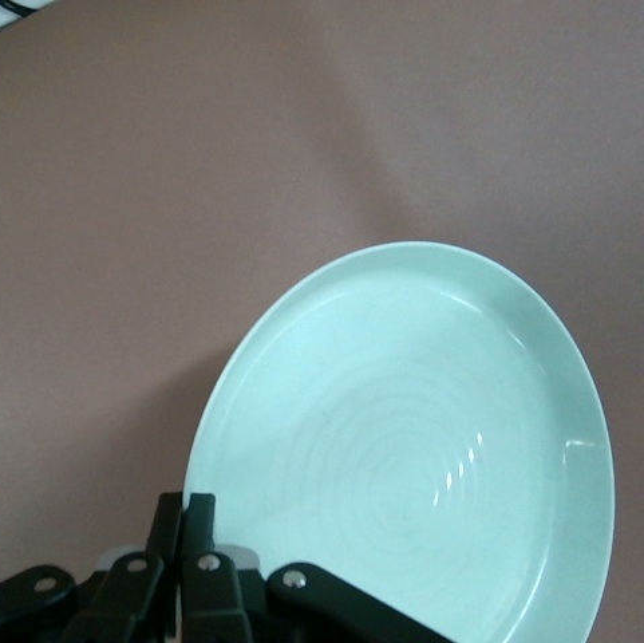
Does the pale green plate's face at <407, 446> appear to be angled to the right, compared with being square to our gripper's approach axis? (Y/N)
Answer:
Y
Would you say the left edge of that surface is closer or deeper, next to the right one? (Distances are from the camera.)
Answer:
closer
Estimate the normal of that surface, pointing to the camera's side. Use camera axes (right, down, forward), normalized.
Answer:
(0.48, -0.02, -0.88)
